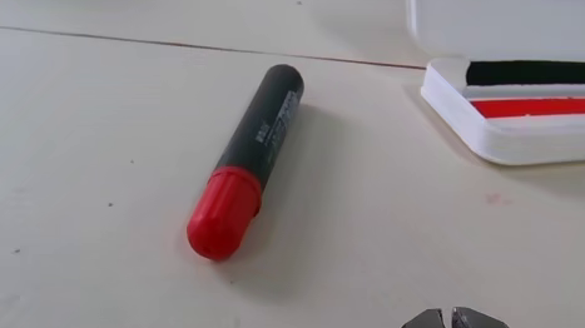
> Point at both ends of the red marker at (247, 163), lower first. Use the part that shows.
(202, 256) and (293, 67)
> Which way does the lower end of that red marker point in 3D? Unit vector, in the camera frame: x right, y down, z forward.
(-0.22, 0.56, -0.80)
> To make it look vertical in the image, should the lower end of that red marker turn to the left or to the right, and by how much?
Turn it 26° right.
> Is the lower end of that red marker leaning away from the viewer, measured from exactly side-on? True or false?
False.
